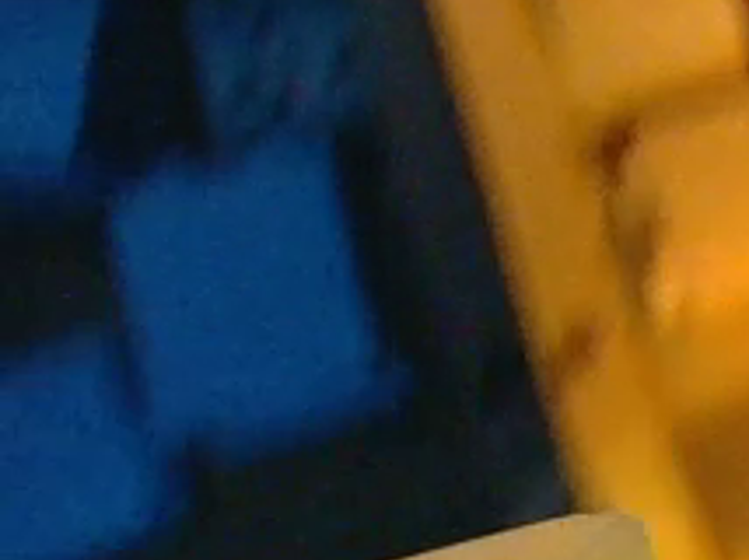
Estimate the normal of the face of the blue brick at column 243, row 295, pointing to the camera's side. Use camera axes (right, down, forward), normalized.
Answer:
(-0.26, -0.22, -0.94)
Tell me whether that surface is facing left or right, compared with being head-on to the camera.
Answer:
left
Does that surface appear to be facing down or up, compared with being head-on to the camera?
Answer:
up
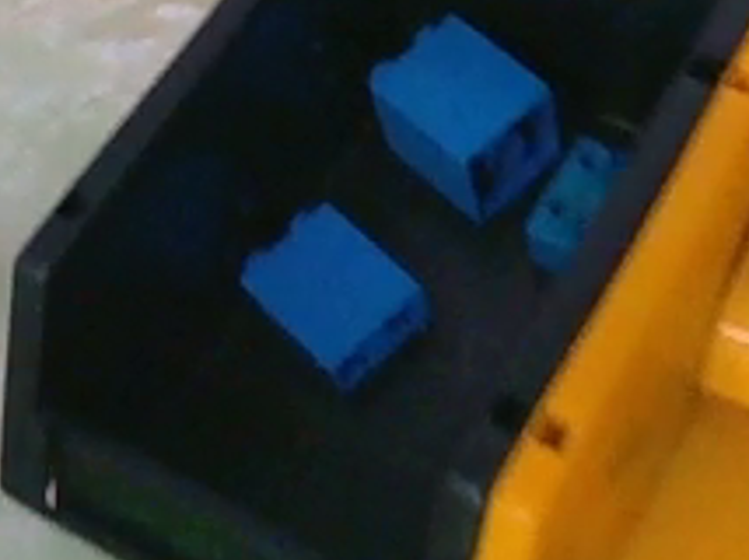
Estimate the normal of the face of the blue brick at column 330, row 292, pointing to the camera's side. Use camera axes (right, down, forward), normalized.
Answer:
(-0.22, -0.45, -0.87)
